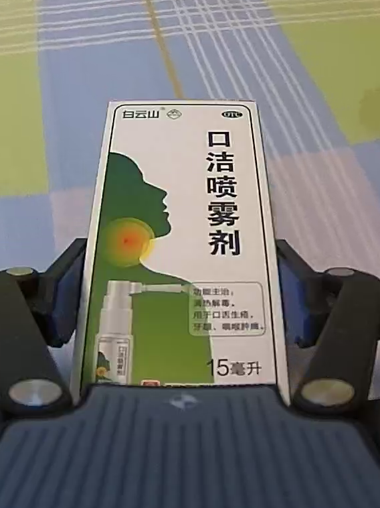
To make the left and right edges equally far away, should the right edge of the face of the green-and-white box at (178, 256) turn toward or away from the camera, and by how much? Turn it 1 deg away from the camera
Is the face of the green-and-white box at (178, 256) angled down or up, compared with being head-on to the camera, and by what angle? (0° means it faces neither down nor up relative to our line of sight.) 31 deg up
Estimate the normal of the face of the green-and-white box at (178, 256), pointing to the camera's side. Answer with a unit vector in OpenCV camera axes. [0.00, -0.51, -0.86]
